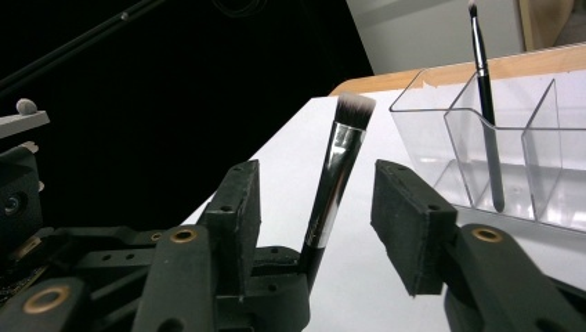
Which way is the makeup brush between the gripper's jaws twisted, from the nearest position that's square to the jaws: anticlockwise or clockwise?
clockwise
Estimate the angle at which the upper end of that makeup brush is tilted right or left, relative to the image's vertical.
16 degrees right
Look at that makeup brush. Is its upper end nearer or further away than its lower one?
nearer
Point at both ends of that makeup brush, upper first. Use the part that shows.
(x=359, y=95) and (x=302, y=288)
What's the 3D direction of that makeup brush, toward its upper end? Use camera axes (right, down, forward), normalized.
x=0.20, y=-0.89, z=-0.41
